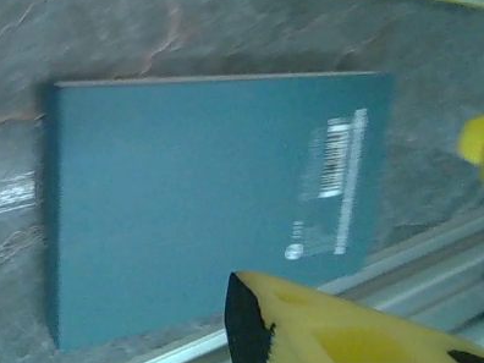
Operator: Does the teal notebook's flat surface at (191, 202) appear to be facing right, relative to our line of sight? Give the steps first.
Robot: Normal (right, down, forward): [0.61, 0.30, -0.73]
Result: Yes.
